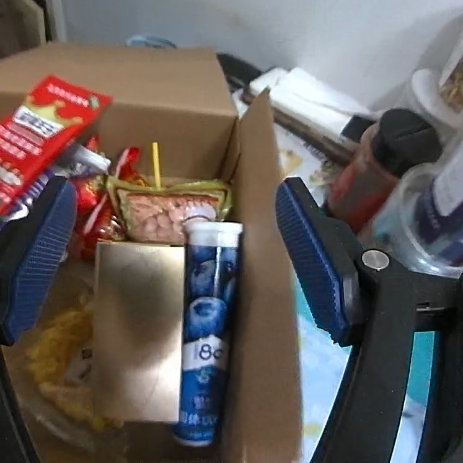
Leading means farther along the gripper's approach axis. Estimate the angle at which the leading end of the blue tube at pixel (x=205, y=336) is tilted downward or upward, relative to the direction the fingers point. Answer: 45 deg up.
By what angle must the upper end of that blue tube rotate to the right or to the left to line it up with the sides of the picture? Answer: Turn it 4 deg left.
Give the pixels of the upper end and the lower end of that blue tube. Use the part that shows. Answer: (x=212, y=221) and (x=195, y=447)
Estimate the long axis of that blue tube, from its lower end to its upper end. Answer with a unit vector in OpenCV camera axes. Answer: x=0.02, y=-0.99, z=0.13
